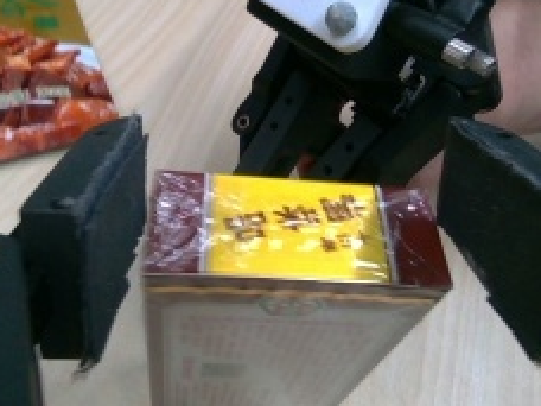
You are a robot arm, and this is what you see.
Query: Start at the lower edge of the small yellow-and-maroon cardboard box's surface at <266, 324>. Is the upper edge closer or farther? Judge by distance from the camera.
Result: Closer.
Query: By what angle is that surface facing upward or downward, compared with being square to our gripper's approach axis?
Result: 19° down.
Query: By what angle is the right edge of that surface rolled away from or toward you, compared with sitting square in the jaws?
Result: 2° away.
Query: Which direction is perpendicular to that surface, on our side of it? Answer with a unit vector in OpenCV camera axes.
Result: x=0.06, y=0.71, z=-0.70
